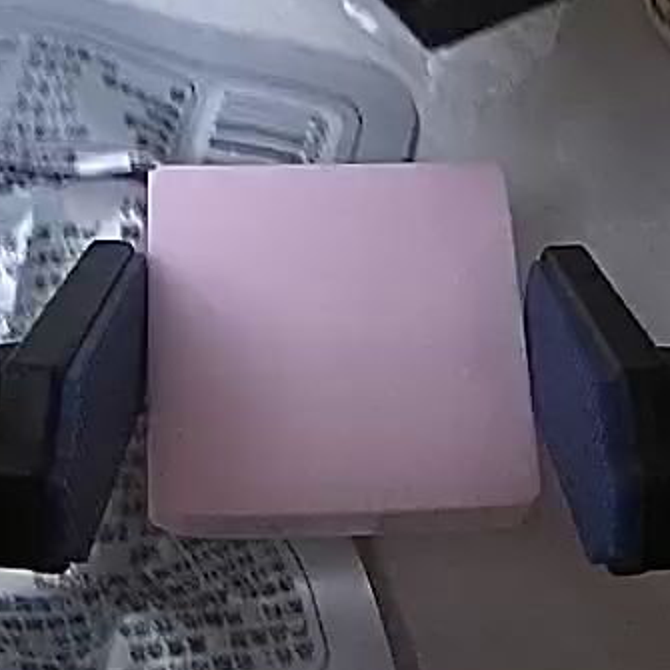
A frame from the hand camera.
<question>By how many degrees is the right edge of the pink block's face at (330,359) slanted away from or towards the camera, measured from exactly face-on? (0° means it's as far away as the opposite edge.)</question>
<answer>2 degrees away</answer>
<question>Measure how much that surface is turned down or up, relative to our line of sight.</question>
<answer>17 degrees up</answer>
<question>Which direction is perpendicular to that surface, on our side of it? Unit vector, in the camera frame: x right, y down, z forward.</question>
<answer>x=0.03, y=-0.30, z=-0.95</answer>
